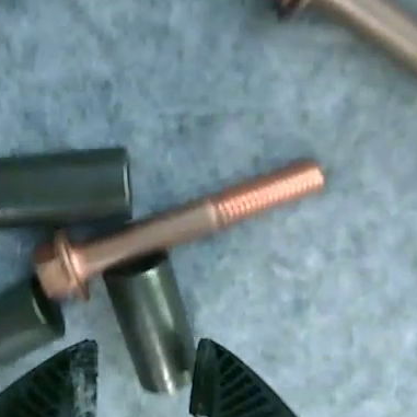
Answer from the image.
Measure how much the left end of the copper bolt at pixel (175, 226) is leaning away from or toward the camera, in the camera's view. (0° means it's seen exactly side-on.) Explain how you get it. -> Ends: left (38, 278); right (322, 172)
Axis, right to left (right, down, forward): x=-0.92, y=0.34, z=-0.18
Result: 6 degrees toward
